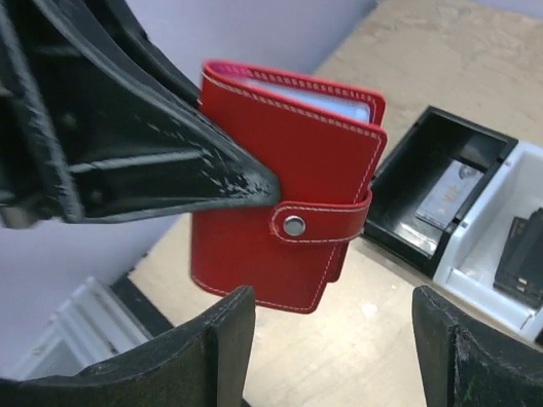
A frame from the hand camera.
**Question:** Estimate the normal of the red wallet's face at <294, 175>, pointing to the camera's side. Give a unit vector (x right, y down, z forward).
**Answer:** x=-0.13, y=0.45, z=-0.88

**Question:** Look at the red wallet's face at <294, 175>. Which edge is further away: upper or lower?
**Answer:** lower

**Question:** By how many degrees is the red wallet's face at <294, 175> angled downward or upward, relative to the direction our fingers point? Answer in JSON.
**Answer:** {"direction": "up", "degrees": 18}

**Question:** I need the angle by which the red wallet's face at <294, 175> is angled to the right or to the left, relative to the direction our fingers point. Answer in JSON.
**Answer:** {"direction": "none", "degrees": 0}

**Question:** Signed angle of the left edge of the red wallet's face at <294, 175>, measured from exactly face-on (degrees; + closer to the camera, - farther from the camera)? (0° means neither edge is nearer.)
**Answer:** -5

